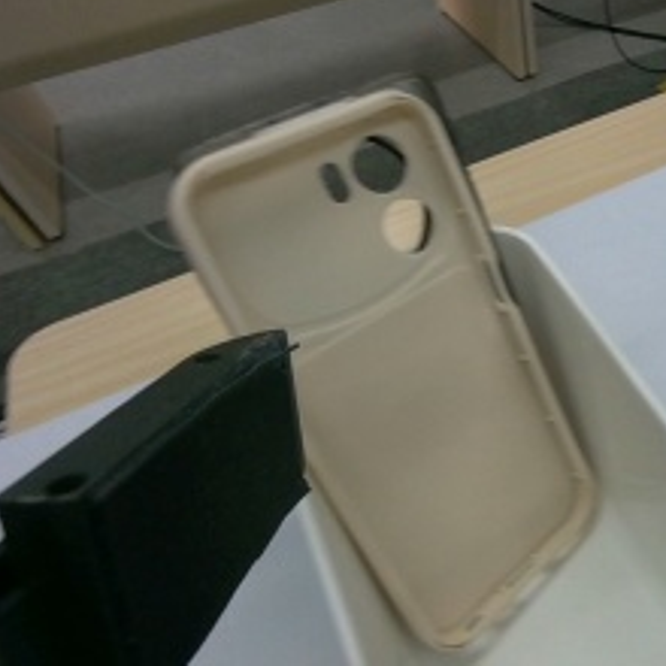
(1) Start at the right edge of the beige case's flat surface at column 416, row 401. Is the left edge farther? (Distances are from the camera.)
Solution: no
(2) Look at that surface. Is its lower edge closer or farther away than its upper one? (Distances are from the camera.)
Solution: farther away
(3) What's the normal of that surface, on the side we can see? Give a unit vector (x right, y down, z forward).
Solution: x=0.28, y=0.07, z=-0.96
